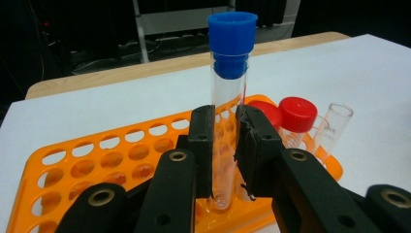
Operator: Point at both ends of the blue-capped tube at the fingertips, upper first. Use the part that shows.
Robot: column 234, row 12 and column 220, row 210
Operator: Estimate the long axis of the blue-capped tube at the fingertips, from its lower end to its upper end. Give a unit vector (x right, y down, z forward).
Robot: [0.00, -0.83, -0.56]
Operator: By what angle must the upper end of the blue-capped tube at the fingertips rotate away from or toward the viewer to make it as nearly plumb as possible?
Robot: Turn it 6° toward the viewer.
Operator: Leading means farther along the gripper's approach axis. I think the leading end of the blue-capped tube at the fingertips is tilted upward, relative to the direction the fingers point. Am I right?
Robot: No.
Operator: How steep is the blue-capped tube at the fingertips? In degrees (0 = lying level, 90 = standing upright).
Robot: 84°.
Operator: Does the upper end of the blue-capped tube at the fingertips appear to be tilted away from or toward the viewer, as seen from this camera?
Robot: Toward the viewer.
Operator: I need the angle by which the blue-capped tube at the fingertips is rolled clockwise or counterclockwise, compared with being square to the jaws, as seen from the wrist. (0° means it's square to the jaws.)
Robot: 0°.
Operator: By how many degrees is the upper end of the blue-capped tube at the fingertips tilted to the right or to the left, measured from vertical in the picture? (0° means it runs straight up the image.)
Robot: 4° to the right.
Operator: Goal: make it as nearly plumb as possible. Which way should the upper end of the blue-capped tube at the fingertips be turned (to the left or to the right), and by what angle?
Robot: Turn it 2° to the right.
